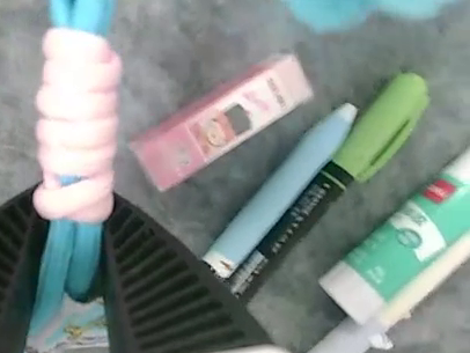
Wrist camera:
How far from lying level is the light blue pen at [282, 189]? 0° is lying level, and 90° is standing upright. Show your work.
Ends: upper [352, 104]; lower [214, 271]
Axis, lower to upper (right, down, forward): (0.62, -0.78, 0.03)
Up: (0.35, 0.29, -0.89)
Result: 2°
